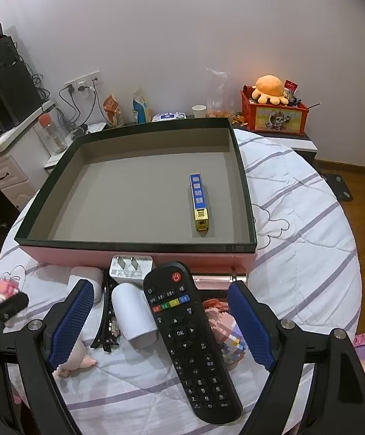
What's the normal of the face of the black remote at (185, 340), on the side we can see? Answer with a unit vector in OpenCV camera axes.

x=-0.48, y=-0.14, z=-0.87

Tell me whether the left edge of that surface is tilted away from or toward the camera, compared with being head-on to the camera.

Away from the camera.

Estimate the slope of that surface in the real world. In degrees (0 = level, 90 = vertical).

35°.

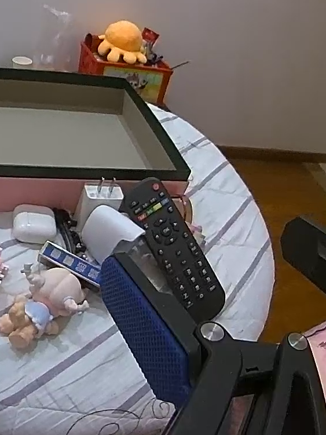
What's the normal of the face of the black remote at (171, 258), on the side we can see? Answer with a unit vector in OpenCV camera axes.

x=0.16, y=-0.23, z=-0.96

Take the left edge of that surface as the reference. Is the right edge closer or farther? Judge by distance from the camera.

Farther.

